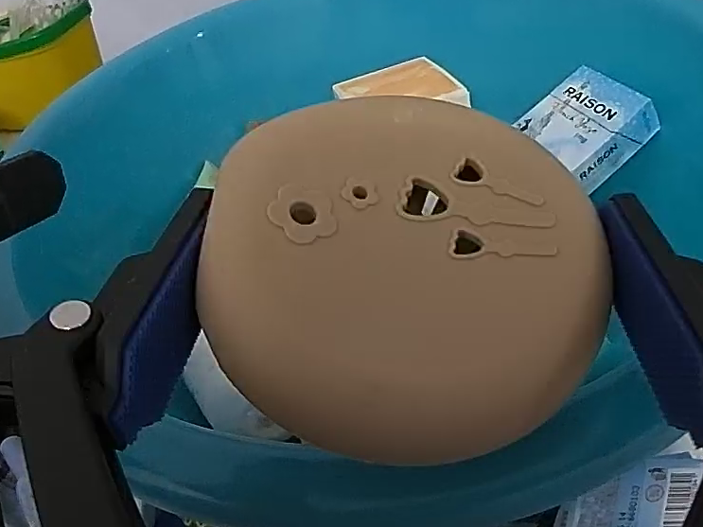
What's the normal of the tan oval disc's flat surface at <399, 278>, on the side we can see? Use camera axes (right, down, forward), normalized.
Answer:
(0.03, -0.56, -0.83)
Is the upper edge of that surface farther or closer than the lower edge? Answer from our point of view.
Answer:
Farther
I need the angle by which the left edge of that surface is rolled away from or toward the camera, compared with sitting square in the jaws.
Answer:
Toward by 5 degrees
